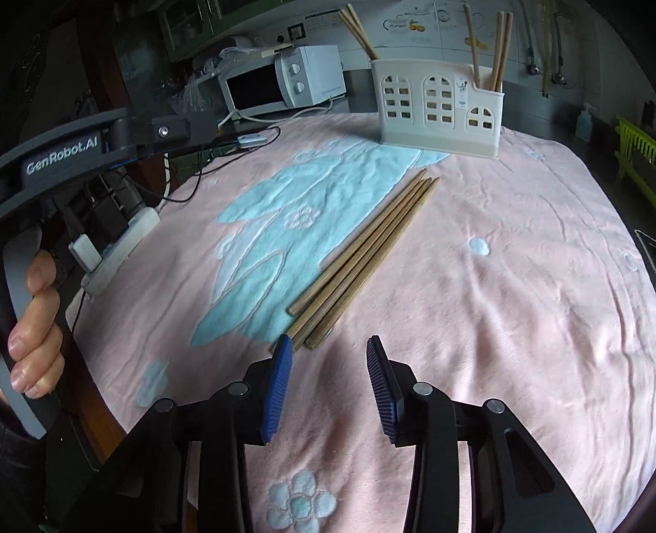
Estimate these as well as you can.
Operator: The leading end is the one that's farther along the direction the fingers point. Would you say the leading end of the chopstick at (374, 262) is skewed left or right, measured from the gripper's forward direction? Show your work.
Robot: Ends: upper (437, 177); lower (307, 346)
Axis, lower to upper (right, down, forward): (0.59, -0.65, 0.48)
Fingers: (0.00, -0.21, 0.98)
Result: right
